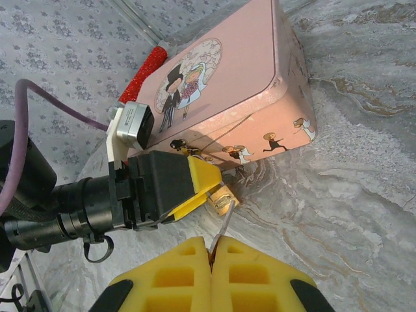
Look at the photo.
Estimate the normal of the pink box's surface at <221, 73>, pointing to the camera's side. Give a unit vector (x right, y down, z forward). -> x=-0.65, y=-0.46, z=-0.60
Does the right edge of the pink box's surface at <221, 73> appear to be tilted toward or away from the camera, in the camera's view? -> Toward the camera
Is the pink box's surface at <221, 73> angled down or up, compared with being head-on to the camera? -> Up
